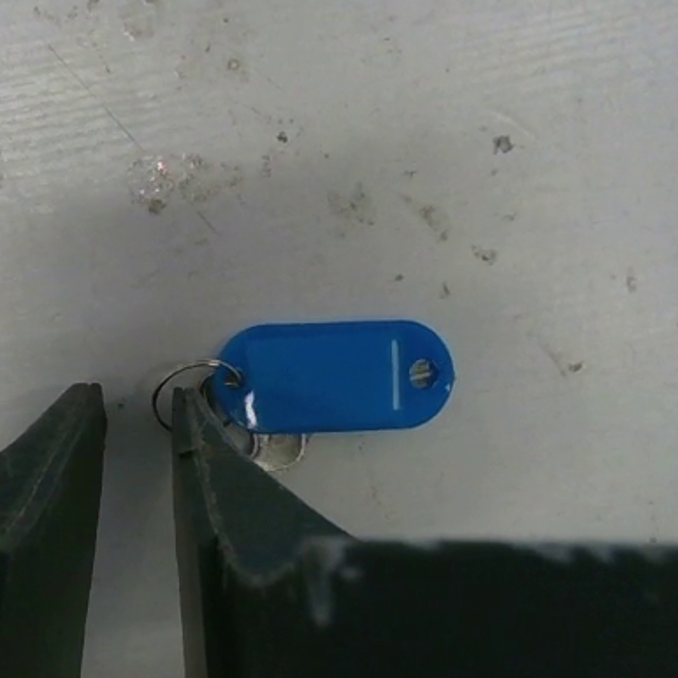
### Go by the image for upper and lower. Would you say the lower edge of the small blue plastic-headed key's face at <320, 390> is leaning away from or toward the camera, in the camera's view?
away

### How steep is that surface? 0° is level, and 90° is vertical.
6°

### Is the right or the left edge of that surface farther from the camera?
right

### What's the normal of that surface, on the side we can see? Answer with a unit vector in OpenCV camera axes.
[0.29, 0.08, -0.95]

